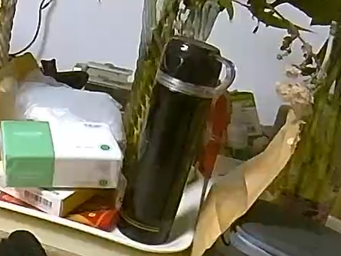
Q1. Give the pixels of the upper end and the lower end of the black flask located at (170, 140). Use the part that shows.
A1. (201, 41) and (138, 241)

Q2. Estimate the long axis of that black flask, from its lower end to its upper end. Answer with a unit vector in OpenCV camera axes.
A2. x=0.29, y=-0.90, z=-0.32

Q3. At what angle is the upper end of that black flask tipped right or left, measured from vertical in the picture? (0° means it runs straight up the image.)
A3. Right by 18 degrees

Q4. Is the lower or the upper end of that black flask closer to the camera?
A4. The upper end

